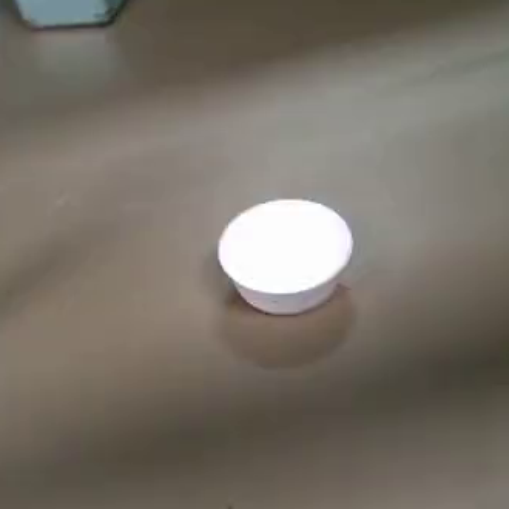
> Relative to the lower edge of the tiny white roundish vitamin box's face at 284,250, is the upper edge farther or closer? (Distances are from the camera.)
farther
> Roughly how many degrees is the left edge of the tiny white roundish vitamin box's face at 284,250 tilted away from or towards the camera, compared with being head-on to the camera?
7° away from the camera
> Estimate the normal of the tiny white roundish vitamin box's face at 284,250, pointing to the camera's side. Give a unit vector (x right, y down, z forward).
(-0.13, -0.66, -0.74)
